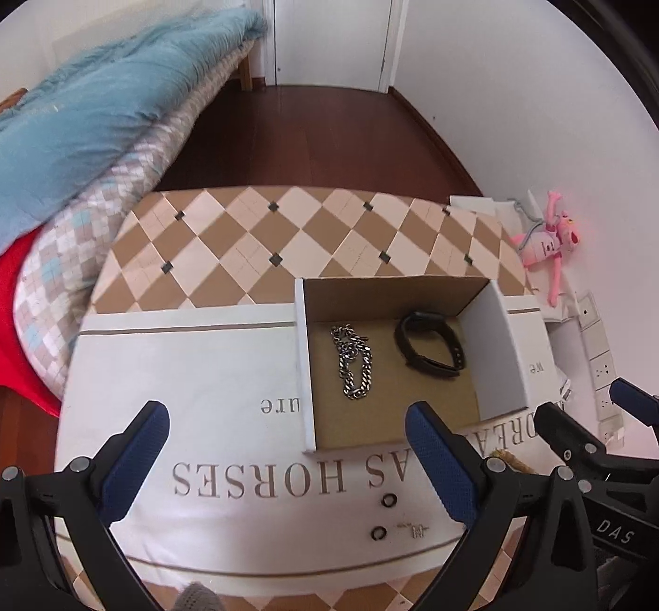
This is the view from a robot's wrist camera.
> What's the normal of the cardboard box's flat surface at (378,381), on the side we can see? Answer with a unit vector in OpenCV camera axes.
[0.13, -0.46, -0.88]
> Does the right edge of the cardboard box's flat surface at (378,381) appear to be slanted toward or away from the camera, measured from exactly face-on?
Away from the camera
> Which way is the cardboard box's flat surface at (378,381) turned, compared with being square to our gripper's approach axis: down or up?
Up
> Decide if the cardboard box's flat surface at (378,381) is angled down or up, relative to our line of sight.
Up
